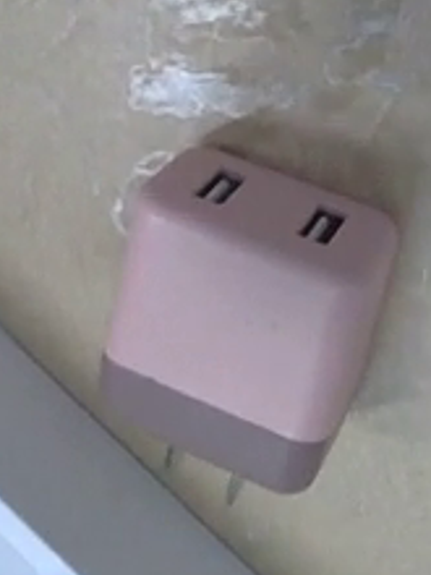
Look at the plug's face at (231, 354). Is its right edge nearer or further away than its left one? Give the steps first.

Normal (right, down, forward): x=-0.39, y=0.43, z=-0.81
Result: Nearer.

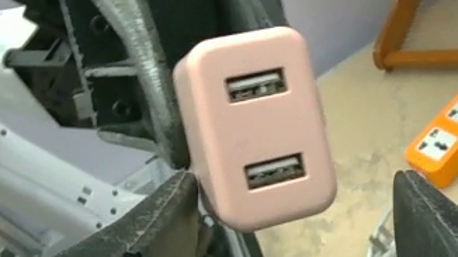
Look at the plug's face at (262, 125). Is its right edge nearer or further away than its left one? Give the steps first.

Normal (right, down, forward): x=0.10, y=0.05, z=-0.99
Result: Further away.

